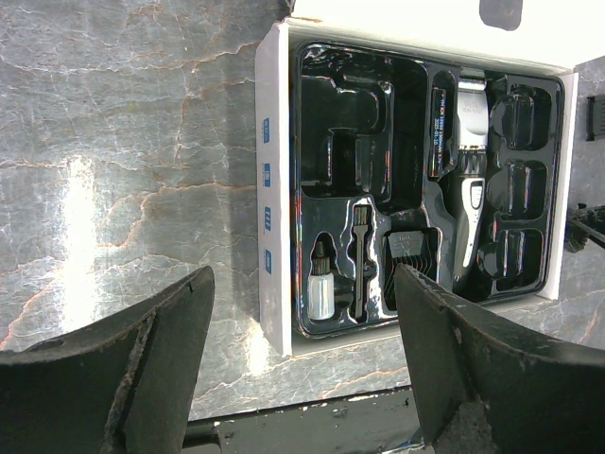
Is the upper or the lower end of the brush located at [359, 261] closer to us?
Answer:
The upper end.
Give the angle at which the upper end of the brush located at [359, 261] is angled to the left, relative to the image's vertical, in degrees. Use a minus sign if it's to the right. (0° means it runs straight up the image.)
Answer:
-1
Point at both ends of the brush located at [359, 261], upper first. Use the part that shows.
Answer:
[360, 205] and [358, 318]
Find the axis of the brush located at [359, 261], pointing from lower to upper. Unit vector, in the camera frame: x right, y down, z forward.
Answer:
[-0.01, -0.99, -0.14]
